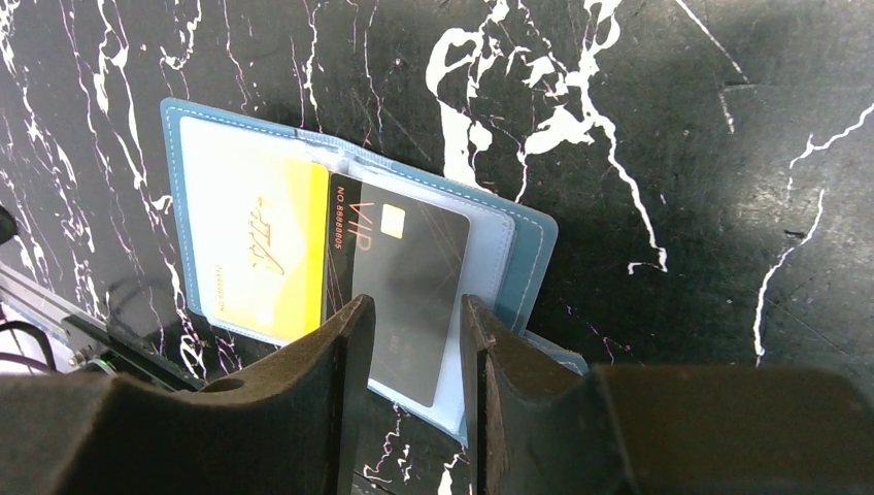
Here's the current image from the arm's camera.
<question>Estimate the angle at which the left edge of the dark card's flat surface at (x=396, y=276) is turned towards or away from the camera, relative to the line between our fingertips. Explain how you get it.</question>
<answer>Normal (right, down, forward): (-0.45, 0.36, -0.82)
Line between the fingertips: (1.00, -0.01, 0.01)
Result: away by 27 deg</answer>
